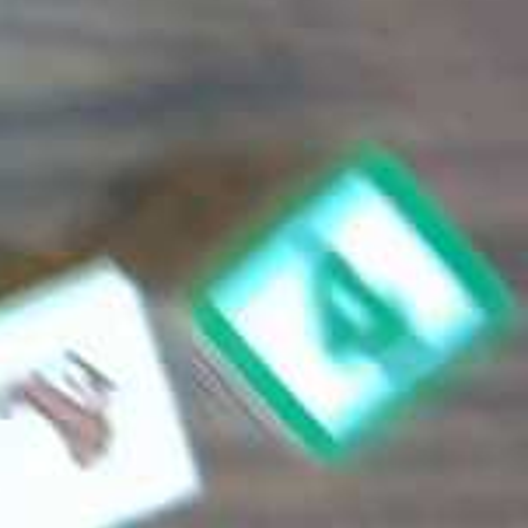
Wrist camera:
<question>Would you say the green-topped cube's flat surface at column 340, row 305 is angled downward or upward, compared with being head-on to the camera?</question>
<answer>down</answer>
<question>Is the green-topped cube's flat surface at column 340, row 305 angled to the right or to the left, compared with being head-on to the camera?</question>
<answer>right</answer>
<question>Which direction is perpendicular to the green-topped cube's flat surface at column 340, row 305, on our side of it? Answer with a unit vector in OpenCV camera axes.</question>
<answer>[0.58, 0.14, -0.80]</answer>
